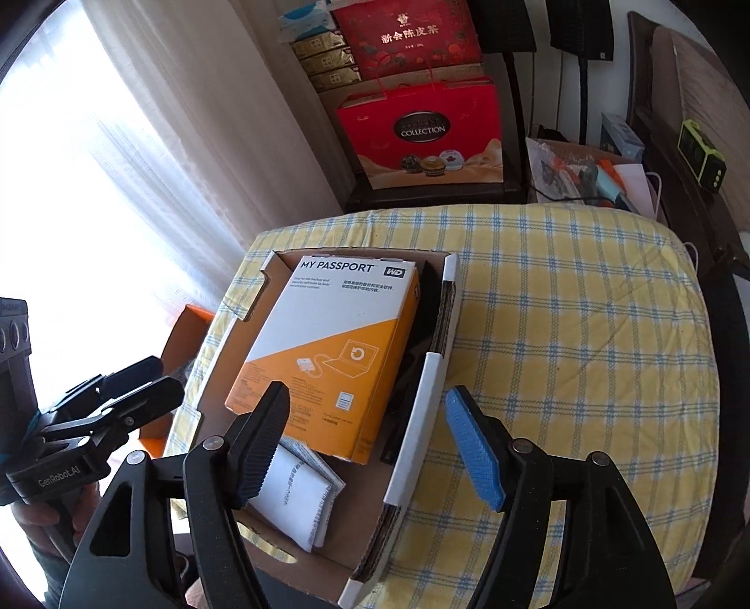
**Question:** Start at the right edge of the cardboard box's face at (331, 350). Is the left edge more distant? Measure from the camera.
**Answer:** Yes.

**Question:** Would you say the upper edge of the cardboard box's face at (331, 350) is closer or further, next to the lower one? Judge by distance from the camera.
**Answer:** Further.

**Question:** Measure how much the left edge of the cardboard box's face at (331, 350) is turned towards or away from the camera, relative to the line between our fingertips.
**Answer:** 14 degrees away from the camera.

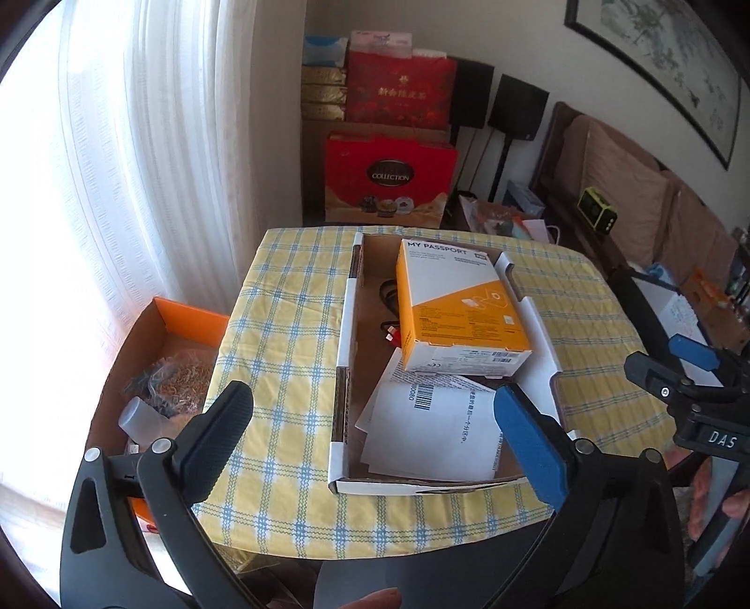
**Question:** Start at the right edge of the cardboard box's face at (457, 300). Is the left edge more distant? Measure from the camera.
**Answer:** No.

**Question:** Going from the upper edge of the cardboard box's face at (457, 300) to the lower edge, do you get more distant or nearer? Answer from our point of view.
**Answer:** Nearer.

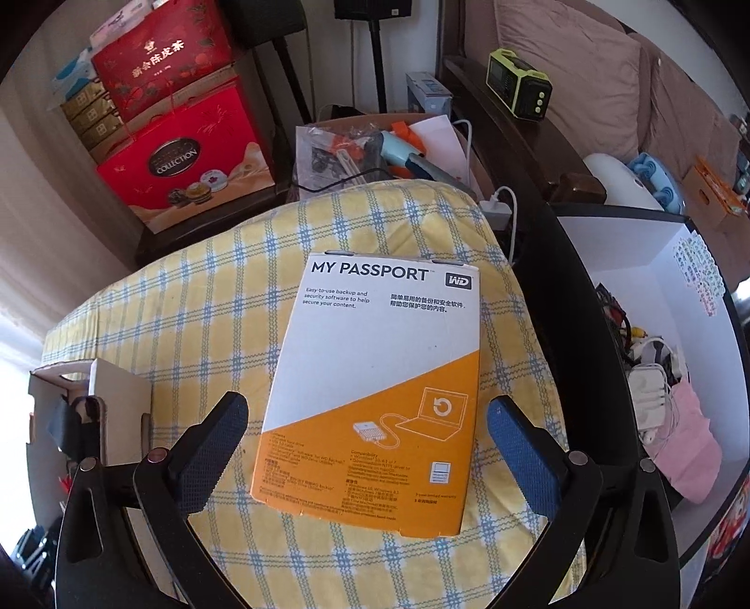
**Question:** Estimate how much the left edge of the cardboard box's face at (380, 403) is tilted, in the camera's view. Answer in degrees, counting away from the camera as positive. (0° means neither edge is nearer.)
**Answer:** 3

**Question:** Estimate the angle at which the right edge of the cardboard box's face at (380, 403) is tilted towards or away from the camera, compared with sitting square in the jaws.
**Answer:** 6 degrees towards the camera.

